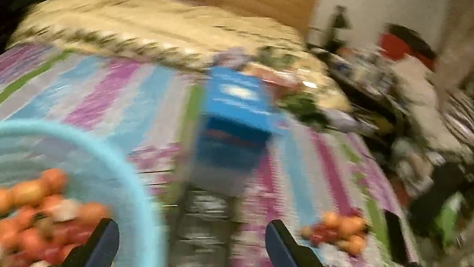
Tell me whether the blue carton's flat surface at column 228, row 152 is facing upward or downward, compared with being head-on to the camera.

downward

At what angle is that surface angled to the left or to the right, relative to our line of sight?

to the right by 4 degrees

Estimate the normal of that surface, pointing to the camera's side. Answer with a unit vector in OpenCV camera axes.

x=0.09, y=0.51, z=-0.86

